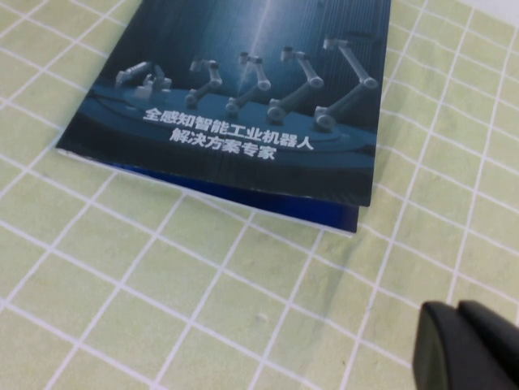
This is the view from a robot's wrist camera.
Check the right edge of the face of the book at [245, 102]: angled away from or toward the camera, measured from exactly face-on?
away
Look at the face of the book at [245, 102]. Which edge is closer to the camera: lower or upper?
lower
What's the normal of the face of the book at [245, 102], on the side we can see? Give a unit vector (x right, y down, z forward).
x=0.15, y=-0.56, z=-0.81
